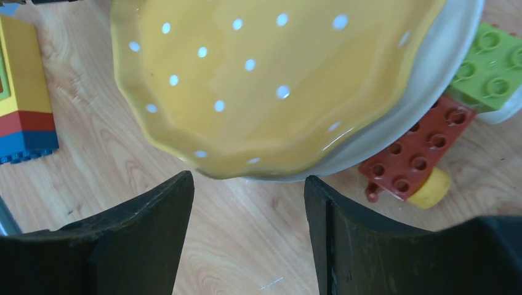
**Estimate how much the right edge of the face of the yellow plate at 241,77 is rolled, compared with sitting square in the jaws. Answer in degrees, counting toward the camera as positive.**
20

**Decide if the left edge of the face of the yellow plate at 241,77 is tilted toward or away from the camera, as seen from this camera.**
away

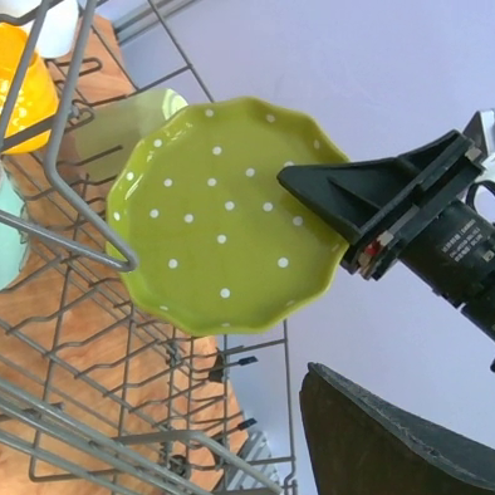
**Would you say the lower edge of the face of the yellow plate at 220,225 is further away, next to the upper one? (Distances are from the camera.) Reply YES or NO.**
NO

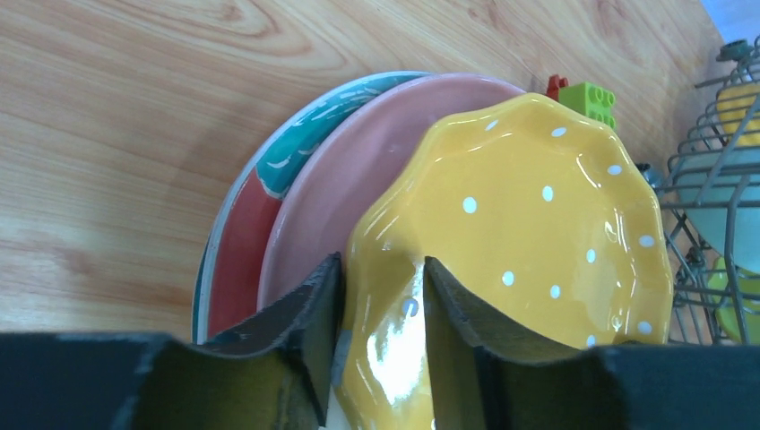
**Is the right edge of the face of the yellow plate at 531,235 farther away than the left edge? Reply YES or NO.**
YES

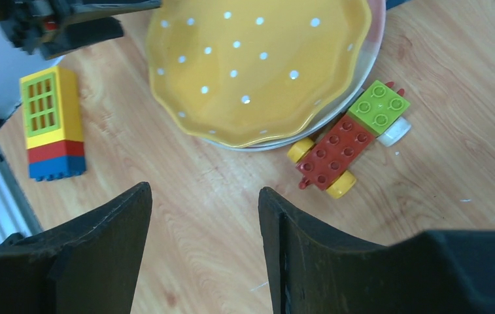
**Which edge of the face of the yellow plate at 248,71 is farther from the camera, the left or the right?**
left

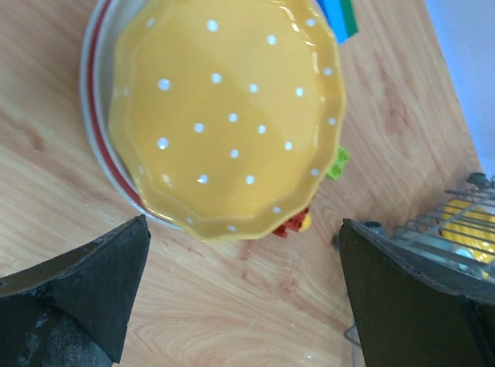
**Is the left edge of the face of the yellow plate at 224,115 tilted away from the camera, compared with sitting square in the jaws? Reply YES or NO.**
NO

